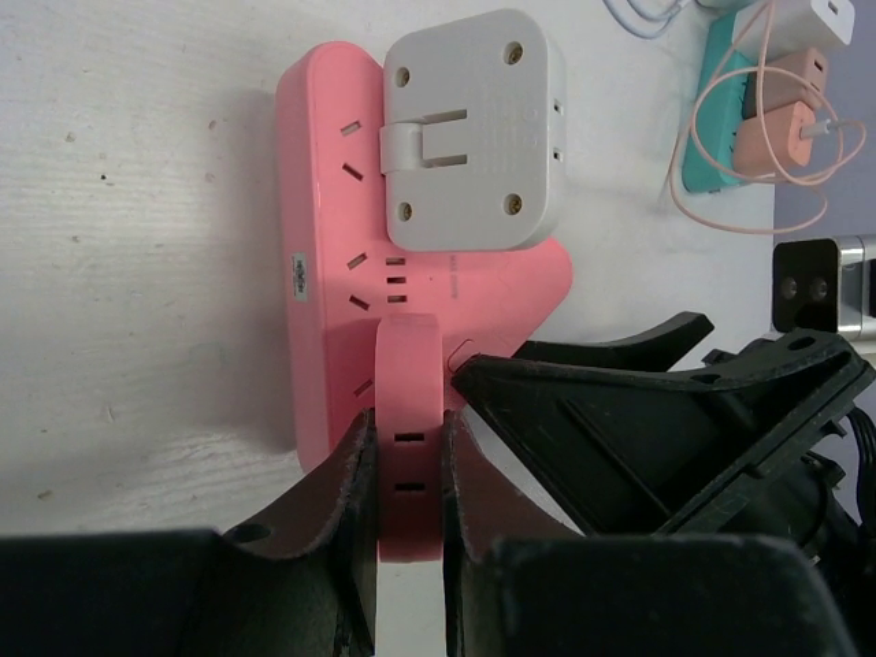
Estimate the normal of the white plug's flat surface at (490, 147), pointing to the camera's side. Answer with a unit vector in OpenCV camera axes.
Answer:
x=-0.54, y=0.13, z=-0.83
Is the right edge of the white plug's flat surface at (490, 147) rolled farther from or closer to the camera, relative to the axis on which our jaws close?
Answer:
Closer
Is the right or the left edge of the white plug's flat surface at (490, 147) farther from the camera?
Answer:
Left
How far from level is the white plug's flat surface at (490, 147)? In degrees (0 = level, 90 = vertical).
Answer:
72°
